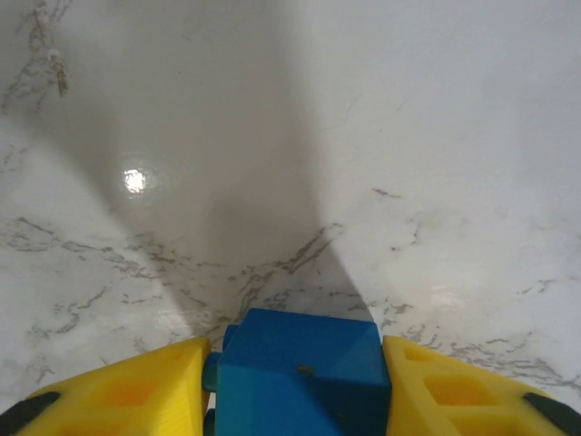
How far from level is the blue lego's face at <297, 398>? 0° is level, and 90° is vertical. 11°
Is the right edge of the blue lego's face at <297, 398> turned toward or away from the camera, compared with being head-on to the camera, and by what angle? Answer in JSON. {"direction": "toward", "degrees": 1}
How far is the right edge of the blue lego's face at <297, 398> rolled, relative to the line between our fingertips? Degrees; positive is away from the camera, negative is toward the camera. -1
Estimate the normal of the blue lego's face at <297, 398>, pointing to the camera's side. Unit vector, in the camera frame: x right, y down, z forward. [-0.04, -0.03, -1.00]
